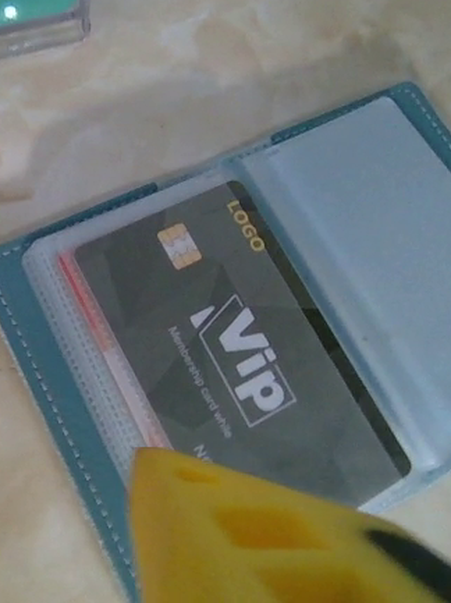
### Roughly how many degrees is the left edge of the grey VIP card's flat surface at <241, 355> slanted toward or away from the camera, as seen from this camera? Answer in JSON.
{"direction": "toward", "degrees": 28}

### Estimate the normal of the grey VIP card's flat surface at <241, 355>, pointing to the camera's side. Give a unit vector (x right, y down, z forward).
(0.44, -0.25, -0.86)

